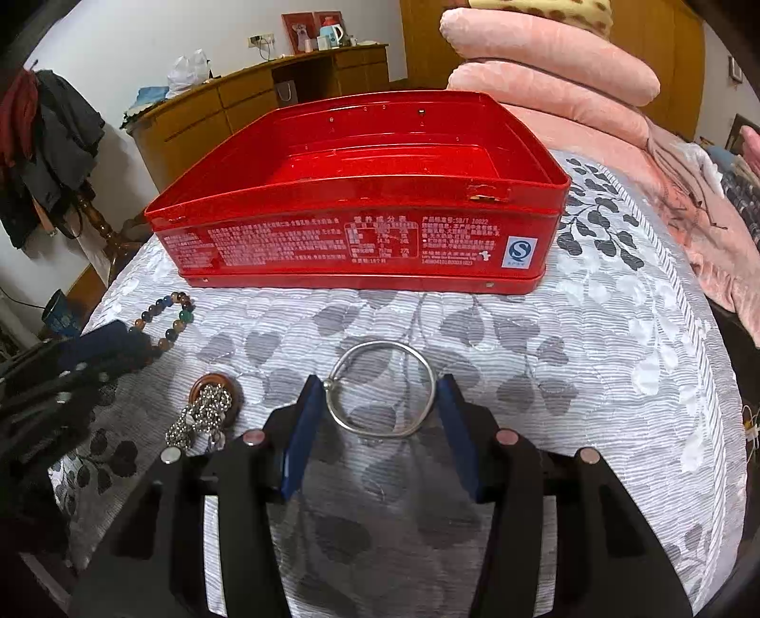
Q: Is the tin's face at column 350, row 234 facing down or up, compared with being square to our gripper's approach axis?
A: down
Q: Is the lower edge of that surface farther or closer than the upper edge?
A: farther
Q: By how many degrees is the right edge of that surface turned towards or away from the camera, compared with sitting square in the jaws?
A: towards the camera by 7 degrees
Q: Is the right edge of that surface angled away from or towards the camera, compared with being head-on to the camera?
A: towards the camera
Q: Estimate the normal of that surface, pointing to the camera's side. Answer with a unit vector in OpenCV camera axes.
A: (-0.13, 0.78, -0.61)
